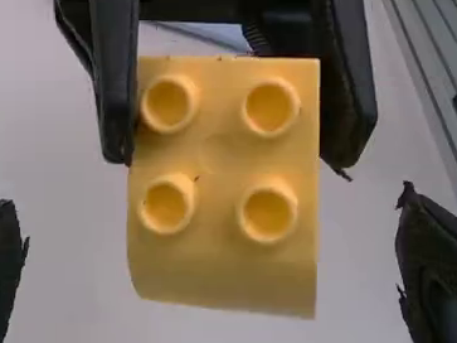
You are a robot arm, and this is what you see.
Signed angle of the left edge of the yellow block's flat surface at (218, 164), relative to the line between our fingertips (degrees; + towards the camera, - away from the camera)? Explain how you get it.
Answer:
Normal (right, down, forward): [-0.06, 0.19, -0.98]
Line between the fingertips: [1.00, -0.01, 0.04]
Result: -6
